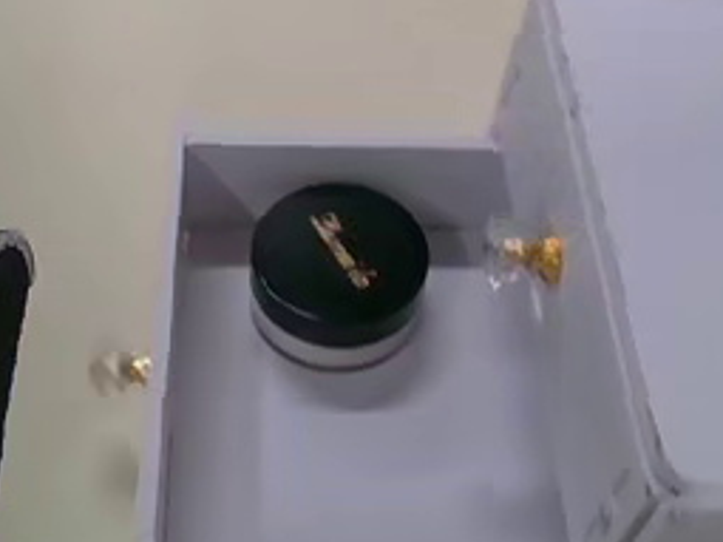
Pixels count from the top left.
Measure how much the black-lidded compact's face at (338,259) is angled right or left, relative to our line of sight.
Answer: Right by 4 deg.
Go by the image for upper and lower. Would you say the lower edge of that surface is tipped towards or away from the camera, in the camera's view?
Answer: Towards.
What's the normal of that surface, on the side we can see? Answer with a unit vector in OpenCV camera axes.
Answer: [0.07, -0.53, -0.84]
